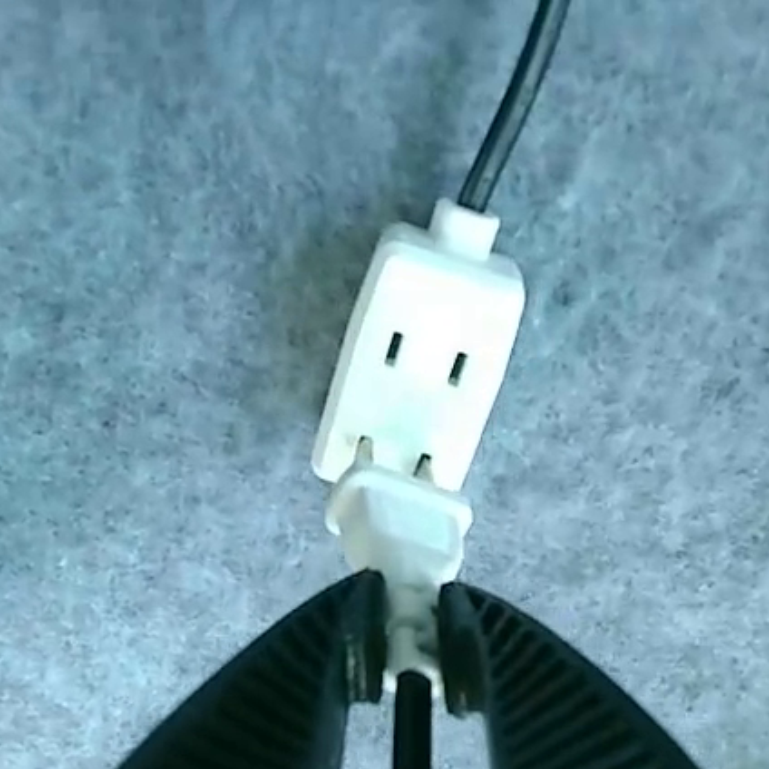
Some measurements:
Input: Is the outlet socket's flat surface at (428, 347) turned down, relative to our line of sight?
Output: Yes.
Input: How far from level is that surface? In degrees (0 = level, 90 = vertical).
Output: 2 deg.
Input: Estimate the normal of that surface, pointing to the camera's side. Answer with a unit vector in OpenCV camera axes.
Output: [-0.03, 0.32, -0.95]
